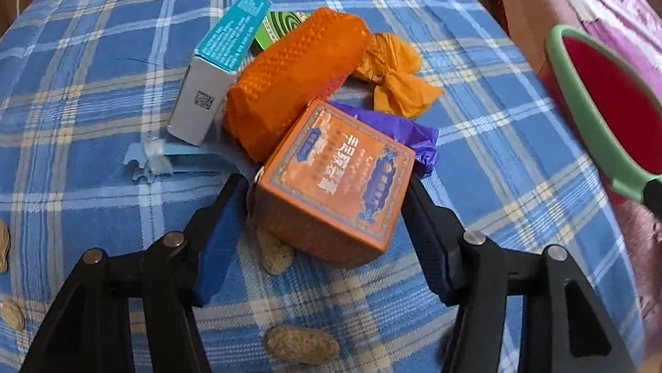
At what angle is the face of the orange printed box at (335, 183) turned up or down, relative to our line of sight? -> 21° up.
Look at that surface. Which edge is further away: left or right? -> The right edge.
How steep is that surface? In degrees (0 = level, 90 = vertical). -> 9°.
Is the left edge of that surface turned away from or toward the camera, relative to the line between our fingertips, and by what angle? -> 16° toward the camera.
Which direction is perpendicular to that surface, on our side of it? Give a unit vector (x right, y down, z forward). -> x=0.29, y=-0.34, z=-0.89
